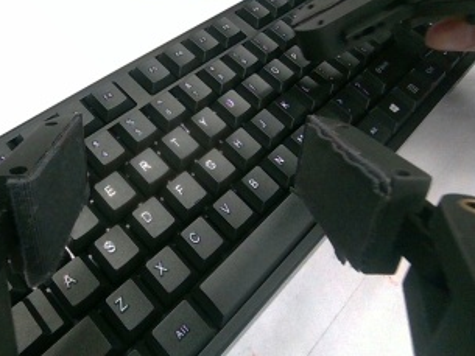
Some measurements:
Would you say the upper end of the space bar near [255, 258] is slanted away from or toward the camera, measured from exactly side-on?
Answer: away from the camera
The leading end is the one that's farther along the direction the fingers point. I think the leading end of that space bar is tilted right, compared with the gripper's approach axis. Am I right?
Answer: yes
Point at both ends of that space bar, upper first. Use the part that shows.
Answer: [305, 204] and [204, 312]
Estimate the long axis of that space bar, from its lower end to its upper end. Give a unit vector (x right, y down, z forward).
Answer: [0.63, -0.57, 0.53]
